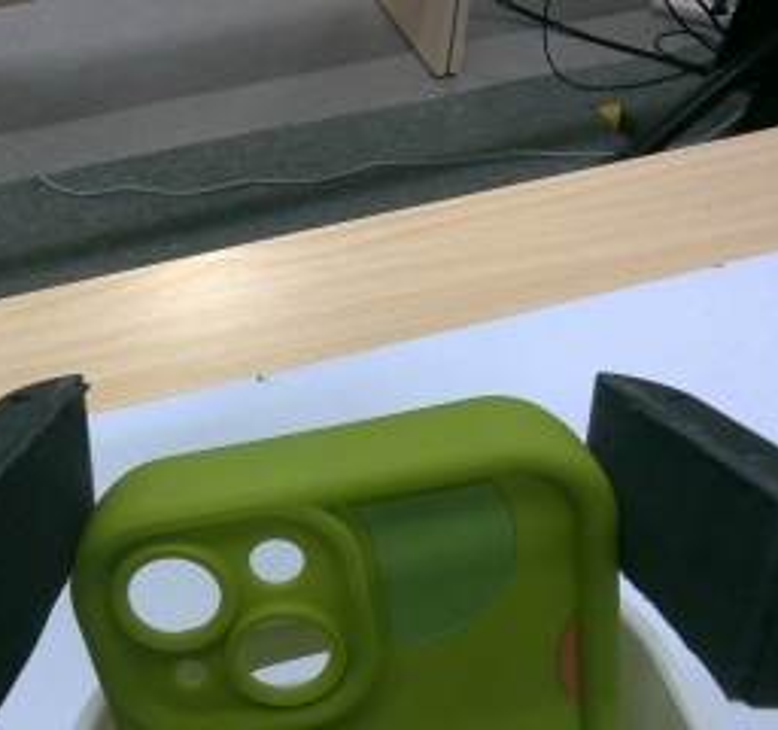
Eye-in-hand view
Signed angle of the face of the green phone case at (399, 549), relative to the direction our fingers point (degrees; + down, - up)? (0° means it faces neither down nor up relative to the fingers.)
-3
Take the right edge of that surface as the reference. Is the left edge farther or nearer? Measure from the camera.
Nearer.
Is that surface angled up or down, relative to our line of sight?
Down.
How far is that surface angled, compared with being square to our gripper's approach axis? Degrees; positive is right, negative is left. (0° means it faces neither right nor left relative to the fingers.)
0
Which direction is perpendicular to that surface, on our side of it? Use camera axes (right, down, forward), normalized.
x=0.15, y=0.26, z=-0.96
